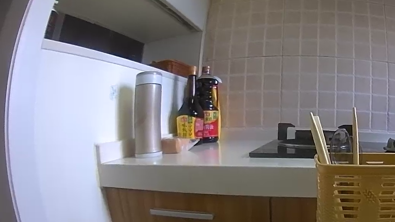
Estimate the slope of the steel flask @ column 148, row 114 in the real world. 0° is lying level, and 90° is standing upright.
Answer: 86°
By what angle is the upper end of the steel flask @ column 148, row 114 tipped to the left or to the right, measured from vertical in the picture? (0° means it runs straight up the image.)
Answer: 1° right
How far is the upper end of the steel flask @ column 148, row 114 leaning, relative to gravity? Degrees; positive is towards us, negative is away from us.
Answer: -1
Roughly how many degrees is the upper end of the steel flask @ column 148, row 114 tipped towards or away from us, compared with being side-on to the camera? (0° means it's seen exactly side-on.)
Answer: 4° away
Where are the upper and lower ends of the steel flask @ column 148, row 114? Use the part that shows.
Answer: column 151, row 71 and column 149, row 156
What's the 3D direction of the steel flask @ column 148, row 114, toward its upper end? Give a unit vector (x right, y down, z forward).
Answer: [0.00, -1.00, 0.07]
